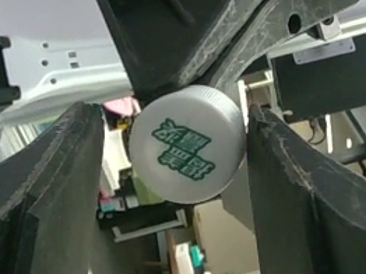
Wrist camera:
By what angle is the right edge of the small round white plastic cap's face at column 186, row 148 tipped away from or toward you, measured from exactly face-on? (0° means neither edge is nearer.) 12 deg toward
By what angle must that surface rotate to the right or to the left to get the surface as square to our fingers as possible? Turn it 16 deg right
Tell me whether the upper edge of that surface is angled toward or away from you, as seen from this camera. Toward
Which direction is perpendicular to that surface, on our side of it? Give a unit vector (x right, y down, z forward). x=-0.20, y=0.33, z=-0.92
